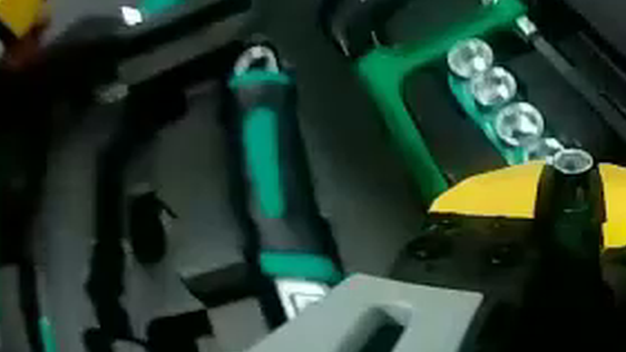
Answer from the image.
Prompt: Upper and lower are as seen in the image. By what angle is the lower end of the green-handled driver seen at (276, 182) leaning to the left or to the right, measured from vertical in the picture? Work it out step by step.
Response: Ends: lower (315, 314); upper (257, 45)
Result: 12 degrees right.

